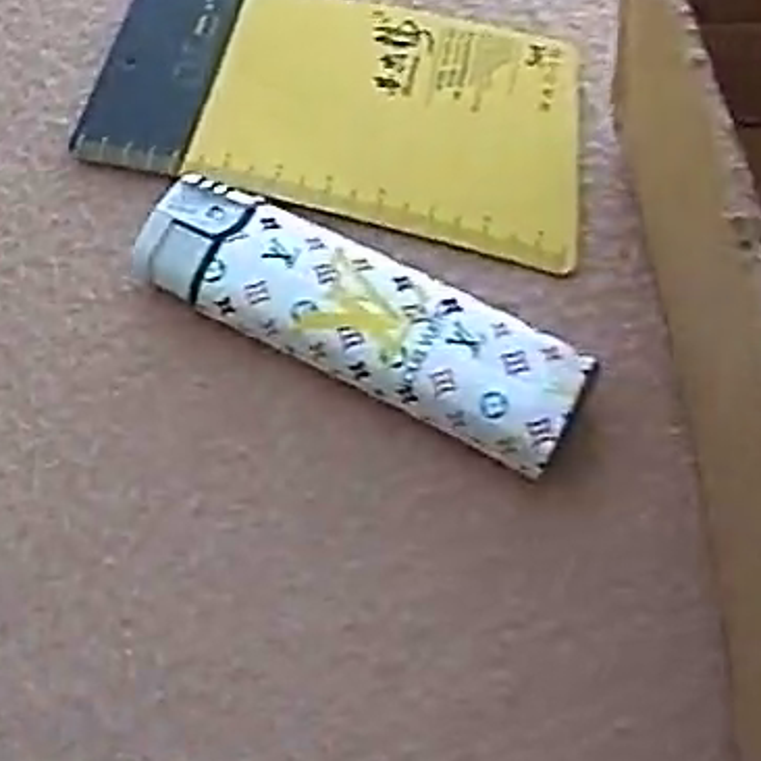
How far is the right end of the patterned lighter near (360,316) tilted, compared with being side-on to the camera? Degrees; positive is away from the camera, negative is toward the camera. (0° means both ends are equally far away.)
-17
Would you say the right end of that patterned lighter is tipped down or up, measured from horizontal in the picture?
Down
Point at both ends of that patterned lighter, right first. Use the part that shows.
(565,430) and (149,212)
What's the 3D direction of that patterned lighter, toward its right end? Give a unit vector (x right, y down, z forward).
(0.86, 0.45, -0.25)
